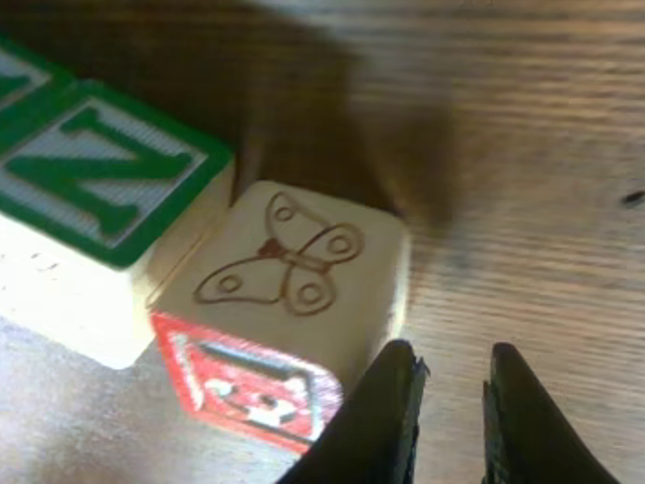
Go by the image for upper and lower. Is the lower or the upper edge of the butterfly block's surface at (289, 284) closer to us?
lower
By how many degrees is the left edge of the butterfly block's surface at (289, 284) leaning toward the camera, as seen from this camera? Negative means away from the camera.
-5
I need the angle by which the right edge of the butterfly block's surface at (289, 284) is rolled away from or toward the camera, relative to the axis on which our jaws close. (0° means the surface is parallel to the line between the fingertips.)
7 deg away
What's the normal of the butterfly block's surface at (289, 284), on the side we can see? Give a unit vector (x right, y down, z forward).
(-0.03, -0.61, -0.80)
